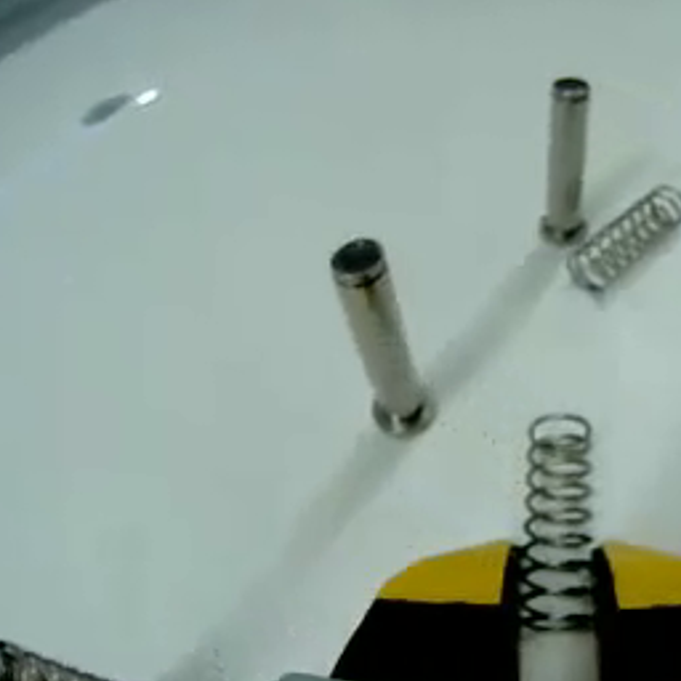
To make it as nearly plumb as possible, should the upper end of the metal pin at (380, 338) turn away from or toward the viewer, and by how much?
0 deg

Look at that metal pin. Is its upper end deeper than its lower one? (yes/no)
no

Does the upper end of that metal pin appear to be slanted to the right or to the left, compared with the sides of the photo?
left

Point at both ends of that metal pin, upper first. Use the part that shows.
(352, 241) and (412, 434)

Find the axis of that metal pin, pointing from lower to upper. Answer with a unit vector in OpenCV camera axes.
[-0.25, -0.63, -0.73]

